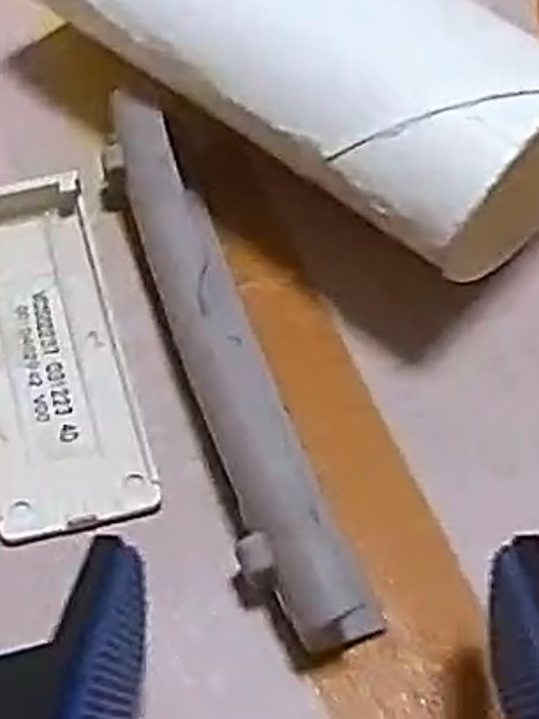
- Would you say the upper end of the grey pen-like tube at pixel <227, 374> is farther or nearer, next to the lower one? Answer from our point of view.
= Farther.
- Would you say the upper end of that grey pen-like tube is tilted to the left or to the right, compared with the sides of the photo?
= Left.
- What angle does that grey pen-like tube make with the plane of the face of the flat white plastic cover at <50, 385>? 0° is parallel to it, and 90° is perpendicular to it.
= 1°.
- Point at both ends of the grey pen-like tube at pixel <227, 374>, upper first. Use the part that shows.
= <121, 93> and <340, 652>
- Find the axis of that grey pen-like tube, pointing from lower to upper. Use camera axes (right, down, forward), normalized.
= [-0.34, -0.81, 0.47]
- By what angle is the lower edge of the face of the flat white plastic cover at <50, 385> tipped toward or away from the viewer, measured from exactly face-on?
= Toward by 31°.
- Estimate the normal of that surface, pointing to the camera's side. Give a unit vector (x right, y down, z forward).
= [0.04, -0.53, -0.85]
